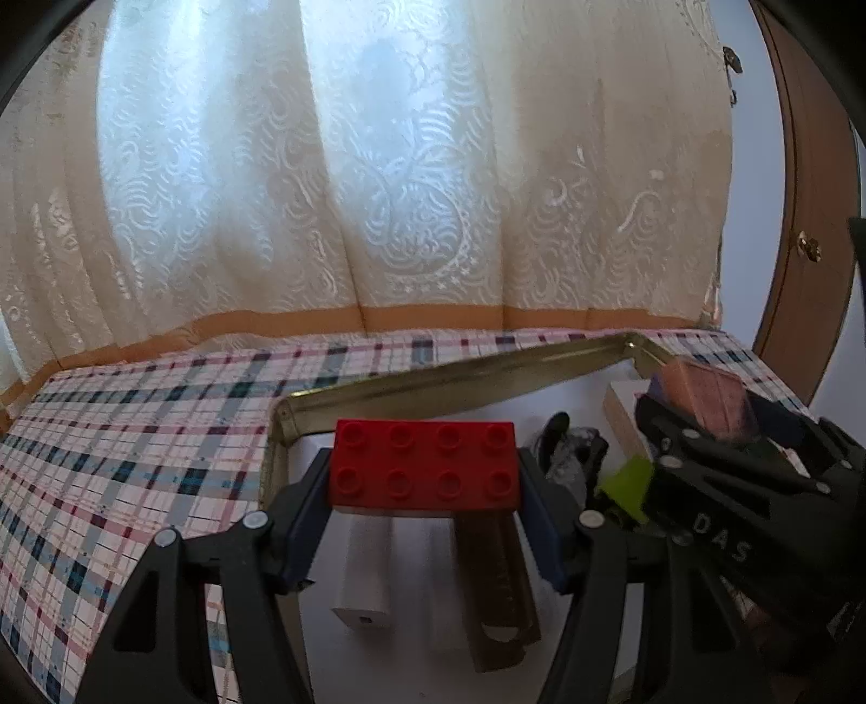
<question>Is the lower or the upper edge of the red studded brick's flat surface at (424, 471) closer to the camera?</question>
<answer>lower</answer>
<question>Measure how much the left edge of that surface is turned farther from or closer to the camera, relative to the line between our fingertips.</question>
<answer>farther by 2 degrees</answer>
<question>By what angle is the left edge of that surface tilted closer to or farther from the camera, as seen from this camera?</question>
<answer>farther by 1 degree</answer>
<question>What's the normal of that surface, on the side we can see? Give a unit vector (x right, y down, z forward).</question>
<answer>x=0.00, y=-0.57, z=-0.82</answer>
